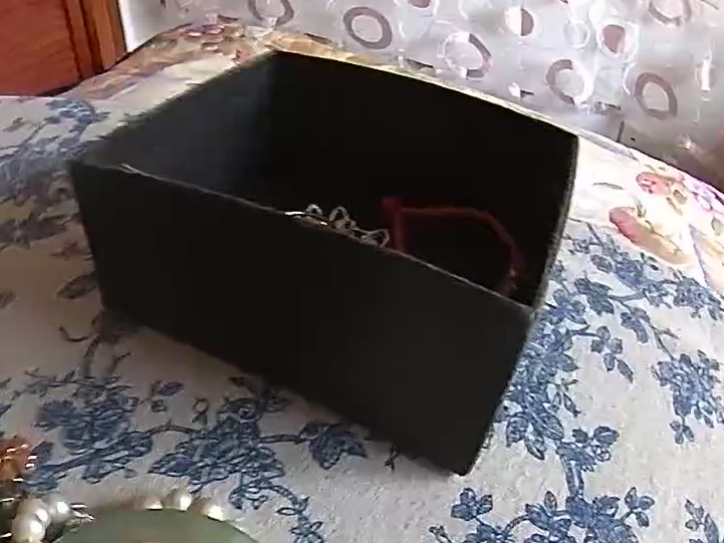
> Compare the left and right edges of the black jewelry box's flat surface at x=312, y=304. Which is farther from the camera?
left
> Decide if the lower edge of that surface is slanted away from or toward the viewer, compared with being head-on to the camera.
away
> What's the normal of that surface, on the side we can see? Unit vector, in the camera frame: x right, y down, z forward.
(-0.40, 0.50, -0.77)
